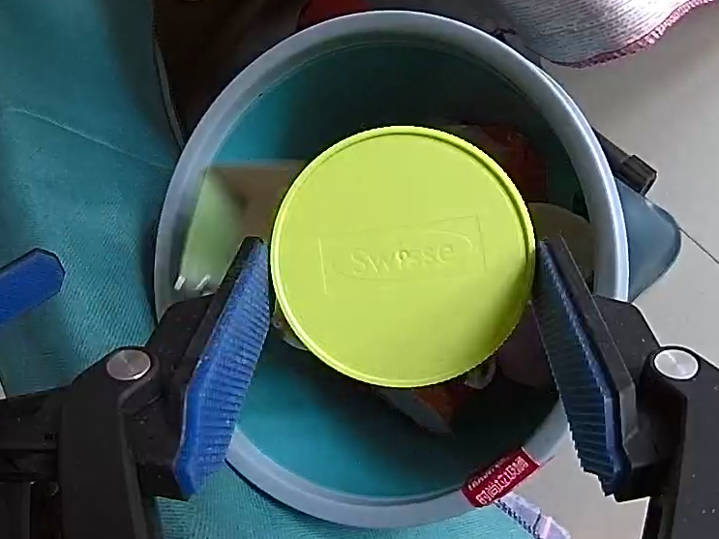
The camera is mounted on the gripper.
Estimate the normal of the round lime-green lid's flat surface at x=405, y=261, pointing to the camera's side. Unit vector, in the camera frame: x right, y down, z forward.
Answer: (-0.11, 0.03, -0.99)
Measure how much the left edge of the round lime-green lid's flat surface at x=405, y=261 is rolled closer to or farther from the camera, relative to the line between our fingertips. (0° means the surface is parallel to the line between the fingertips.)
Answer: farther from the camera by 2 degrees
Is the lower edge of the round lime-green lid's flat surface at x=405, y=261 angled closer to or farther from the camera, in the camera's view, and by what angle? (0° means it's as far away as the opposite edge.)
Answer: farther from the camera by 1 degree
